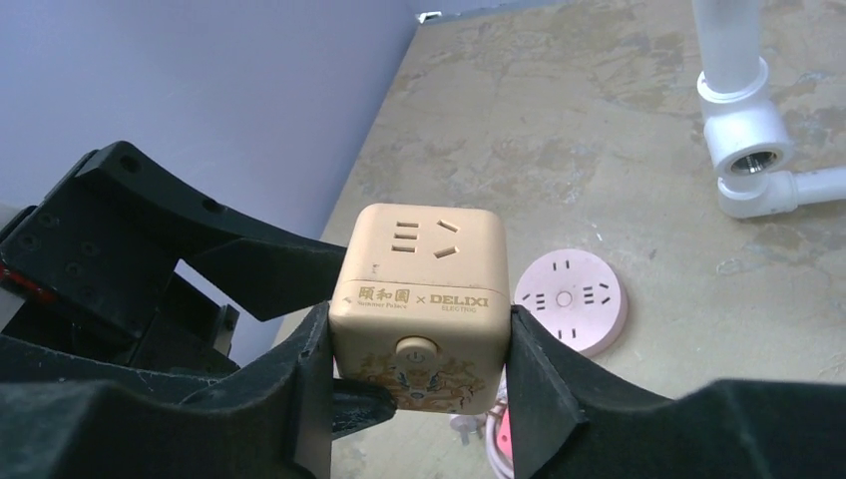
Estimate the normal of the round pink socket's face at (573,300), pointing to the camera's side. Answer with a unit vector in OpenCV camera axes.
[-0.56, -0.38, -0.74]
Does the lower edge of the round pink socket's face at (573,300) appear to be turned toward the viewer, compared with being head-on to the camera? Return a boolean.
True
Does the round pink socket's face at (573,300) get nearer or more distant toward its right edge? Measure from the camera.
Nearer.
